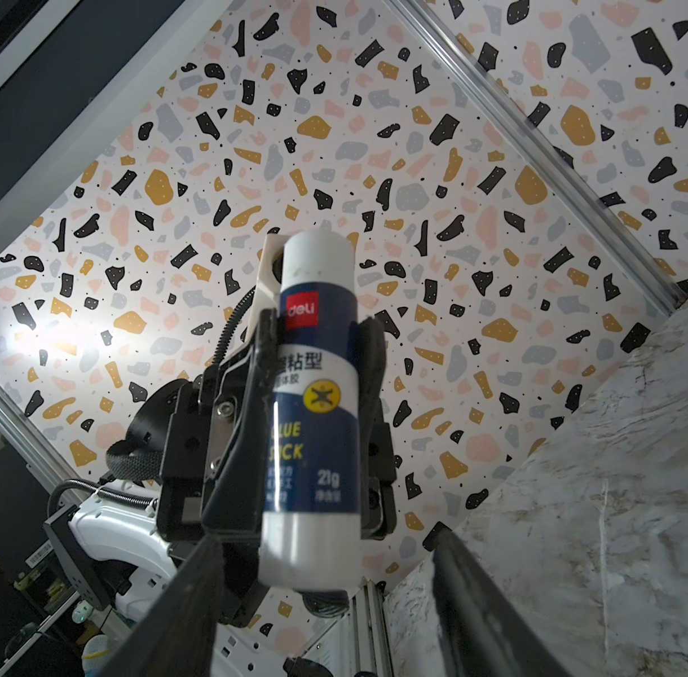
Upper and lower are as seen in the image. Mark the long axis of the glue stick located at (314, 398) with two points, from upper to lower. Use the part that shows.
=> (316, 231) and (310, 590)
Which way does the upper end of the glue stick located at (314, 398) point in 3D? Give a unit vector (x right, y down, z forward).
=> (-0.01, -0.95, 0.32)
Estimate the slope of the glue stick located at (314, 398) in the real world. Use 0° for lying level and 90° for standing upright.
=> 44°
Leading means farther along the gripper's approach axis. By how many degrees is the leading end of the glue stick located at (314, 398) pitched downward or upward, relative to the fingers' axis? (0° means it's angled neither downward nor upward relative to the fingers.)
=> 44° upward
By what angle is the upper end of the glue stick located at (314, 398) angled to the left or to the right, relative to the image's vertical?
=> 1° to the right
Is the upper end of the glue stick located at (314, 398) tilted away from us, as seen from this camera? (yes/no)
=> Yes
